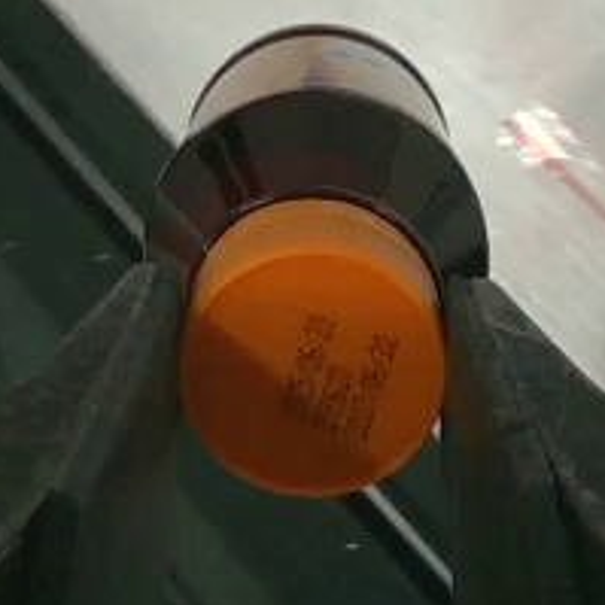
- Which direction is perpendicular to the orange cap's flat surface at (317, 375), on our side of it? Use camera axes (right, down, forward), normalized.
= x=-0.03, y=0.32, z=-0.95
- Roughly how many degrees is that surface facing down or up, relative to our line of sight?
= down by 22 degrees
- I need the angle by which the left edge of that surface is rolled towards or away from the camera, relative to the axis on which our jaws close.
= 0 degrees
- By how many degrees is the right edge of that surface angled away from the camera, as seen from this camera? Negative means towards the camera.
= -1
